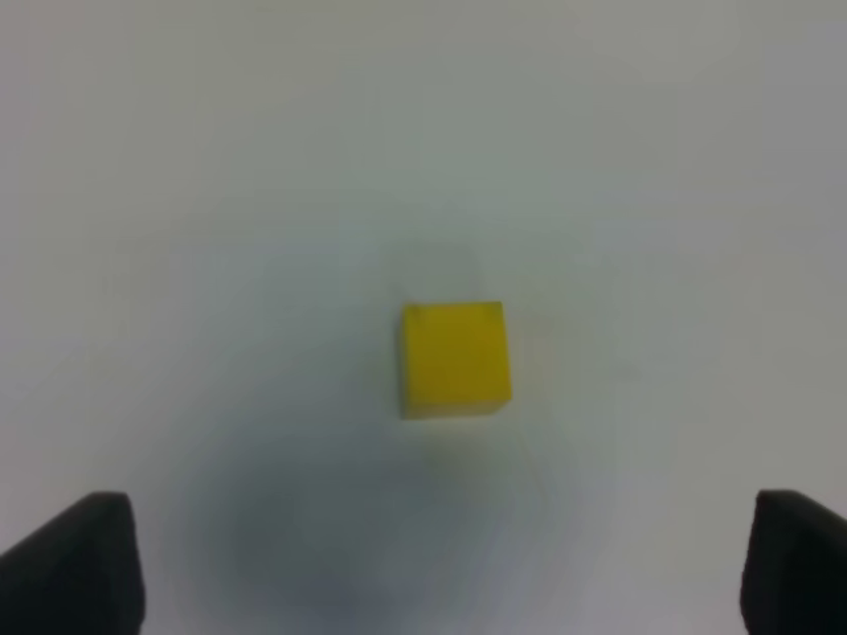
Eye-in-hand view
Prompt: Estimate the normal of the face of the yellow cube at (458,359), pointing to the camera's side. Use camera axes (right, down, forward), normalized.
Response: x=0.11, y=-0.31, z=-0.95

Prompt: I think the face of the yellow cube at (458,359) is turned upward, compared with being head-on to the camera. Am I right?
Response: yep

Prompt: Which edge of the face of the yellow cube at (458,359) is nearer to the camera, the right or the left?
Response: left

